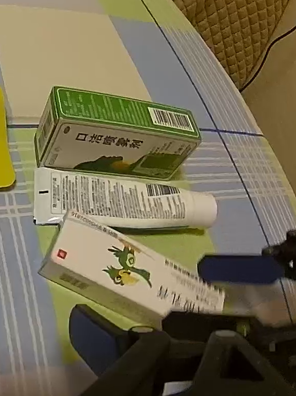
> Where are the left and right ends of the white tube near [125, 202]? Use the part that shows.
[33, 189] and [216, 216]
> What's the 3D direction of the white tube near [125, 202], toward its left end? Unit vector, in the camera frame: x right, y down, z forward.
x=-0.95, y=-0.14, z=-0.27
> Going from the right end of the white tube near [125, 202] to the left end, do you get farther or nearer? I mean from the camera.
nearer
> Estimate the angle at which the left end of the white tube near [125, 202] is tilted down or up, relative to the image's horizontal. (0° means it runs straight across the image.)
9 degrees up
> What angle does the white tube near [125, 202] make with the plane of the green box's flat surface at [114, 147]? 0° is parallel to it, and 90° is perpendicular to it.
12 degrees
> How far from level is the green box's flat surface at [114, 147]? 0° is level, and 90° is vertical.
87 degrees
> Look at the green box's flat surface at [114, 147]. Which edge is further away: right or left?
right
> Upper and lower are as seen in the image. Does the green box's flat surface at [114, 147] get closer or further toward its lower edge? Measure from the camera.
further
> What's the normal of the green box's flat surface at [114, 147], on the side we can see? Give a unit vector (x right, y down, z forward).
x=0.23, y=0.85, z=-0.48
